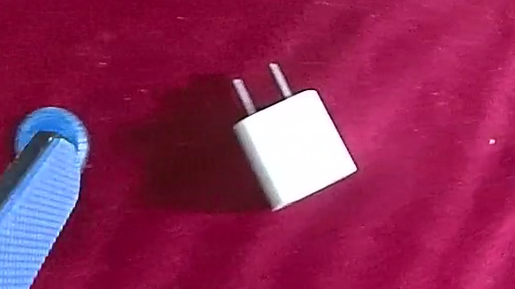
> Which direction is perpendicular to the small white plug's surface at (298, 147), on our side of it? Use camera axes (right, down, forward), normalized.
[-0.08, -0.05, -1.00]
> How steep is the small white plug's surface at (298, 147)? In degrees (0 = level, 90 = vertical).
8°
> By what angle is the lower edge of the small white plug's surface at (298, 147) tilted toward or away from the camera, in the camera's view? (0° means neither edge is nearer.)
3° toward the camera
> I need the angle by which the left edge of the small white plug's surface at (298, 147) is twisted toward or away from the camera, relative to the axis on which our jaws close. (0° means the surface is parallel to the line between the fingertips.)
0°
